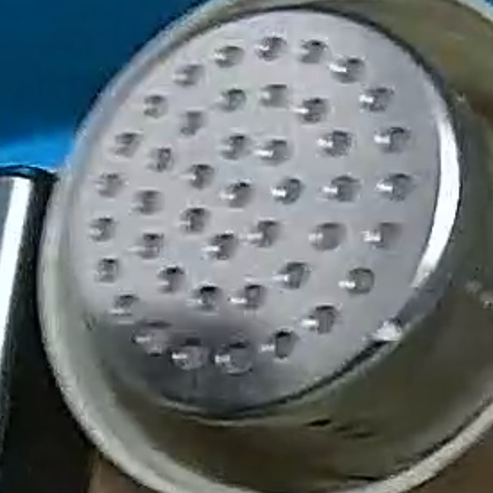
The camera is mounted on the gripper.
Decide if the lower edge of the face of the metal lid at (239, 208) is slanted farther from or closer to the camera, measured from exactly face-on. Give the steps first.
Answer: Normal (right, down, forward): (-0.47, -0.26, -0.84)
Result: closer to the camera
